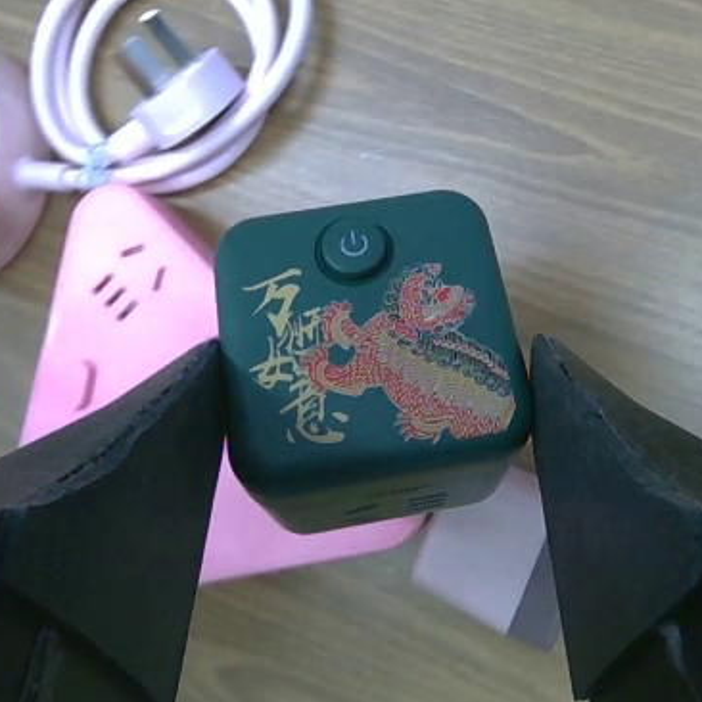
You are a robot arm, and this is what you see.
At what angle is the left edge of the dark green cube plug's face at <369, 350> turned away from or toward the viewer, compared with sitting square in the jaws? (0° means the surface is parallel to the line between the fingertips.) 3° toward the viewer
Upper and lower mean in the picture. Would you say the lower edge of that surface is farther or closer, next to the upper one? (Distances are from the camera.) closer
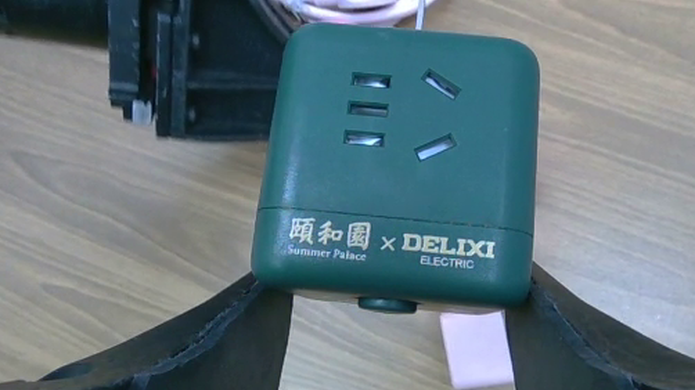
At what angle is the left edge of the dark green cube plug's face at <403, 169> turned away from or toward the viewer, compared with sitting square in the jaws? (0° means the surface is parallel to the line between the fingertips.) 2° toward the viewer
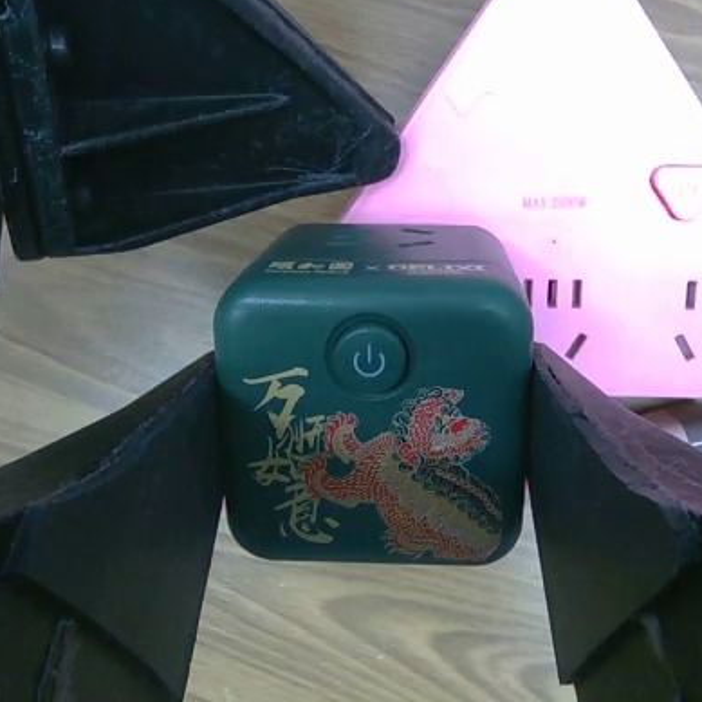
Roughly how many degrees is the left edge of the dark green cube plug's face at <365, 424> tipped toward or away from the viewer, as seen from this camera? 3° away from the viewer
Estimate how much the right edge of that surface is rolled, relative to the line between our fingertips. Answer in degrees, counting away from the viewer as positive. 0
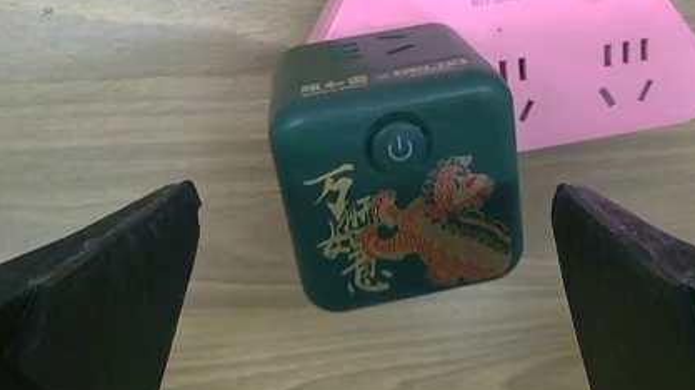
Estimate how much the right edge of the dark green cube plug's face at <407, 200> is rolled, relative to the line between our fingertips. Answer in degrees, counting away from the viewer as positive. 8
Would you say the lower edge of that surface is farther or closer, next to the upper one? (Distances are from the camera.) farther
